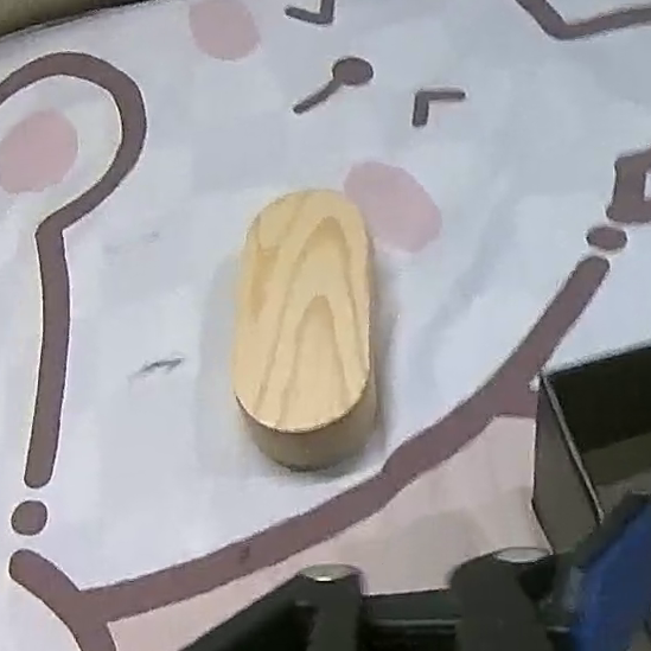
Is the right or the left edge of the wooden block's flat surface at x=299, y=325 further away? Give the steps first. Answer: Normal (right, down, forward): (-0.14, -0.57, -0.81)
Result: The left edge
